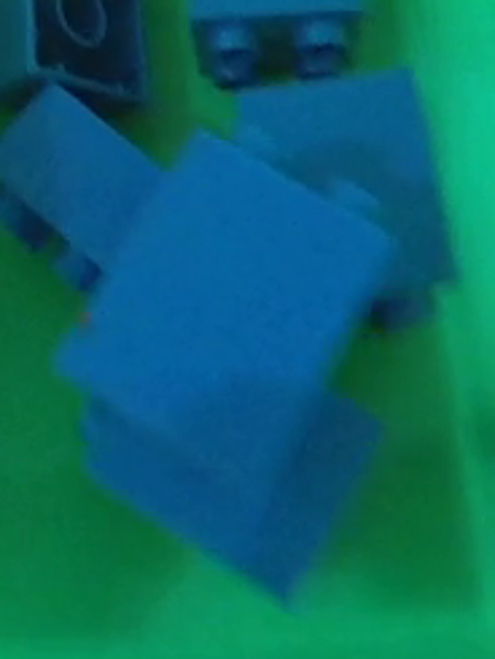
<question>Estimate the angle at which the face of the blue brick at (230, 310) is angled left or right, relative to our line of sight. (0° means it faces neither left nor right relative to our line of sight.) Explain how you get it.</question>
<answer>Normal (right, down, forward): x=0.00, y=-0.05, z=-1.00
Result: 1 degree left</answer>
